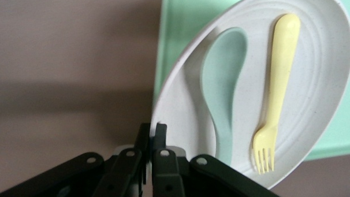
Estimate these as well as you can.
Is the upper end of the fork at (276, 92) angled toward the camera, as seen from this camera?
Yes
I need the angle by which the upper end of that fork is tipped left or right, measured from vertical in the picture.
11 degrees right
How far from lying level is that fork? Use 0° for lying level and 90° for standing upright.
4 degrees
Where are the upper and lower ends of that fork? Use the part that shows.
(290, 13) and (260, 173)
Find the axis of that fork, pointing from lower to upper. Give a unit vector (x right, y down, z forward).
x=0.03, y=-0.89, z=-0.46
